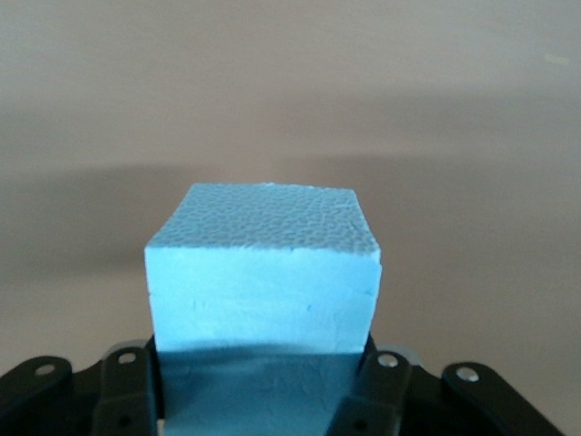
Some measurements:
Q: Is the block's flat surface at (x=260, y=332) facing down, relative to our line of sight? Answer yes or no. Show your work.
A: Normal (right, down, forward): (0.07, 0.39, -0.92)
Result: Yes.
